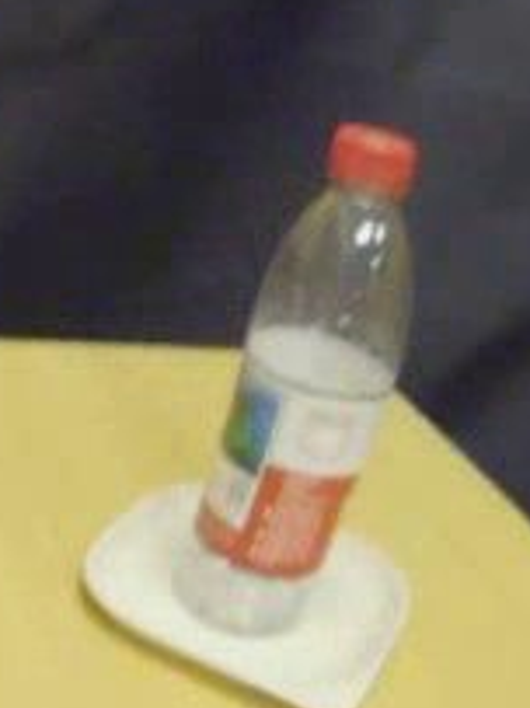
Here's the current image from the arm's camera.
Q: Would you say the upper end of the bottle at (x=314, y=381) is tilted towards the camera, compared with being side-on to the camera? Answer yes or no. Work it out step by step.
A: Ends: upper (x=374, y=127); lower (x=223, y=630)
Axis, lower to upper (right, down, forward): [0.26, -0.95, -0.19]
Result: Yes
